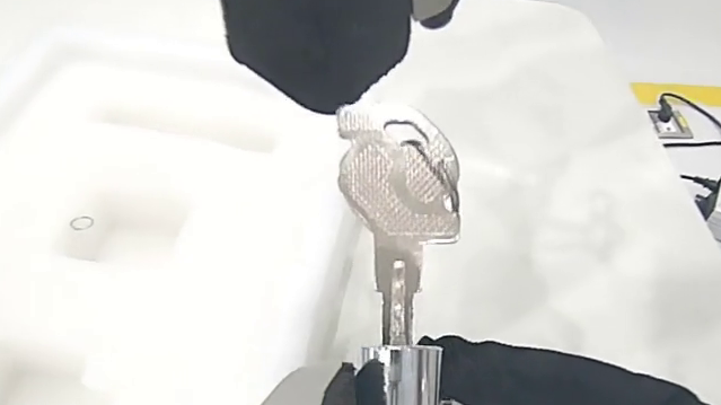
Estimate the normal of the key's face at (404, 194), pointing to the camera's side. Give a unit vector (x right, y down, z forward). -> (0.07, -0.14, -0.99)
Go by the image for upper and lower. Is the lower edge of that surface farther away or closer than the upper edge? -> Closer.
